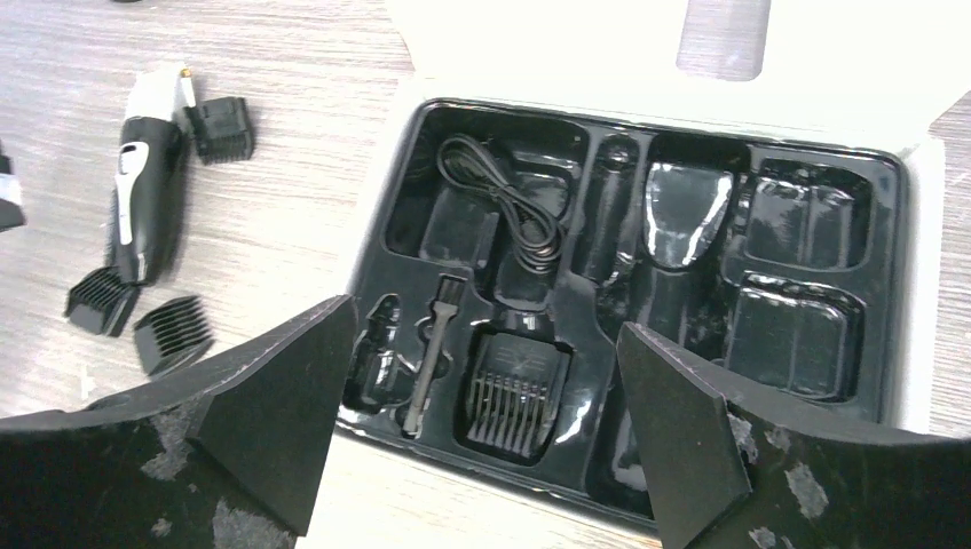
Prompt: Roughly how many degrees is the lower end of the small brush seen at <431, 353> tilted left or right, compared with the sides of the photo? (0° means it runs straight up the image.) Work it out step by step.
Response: Ends: lower <408, 434>; upper <453, 277>
Result: 16 degrees left

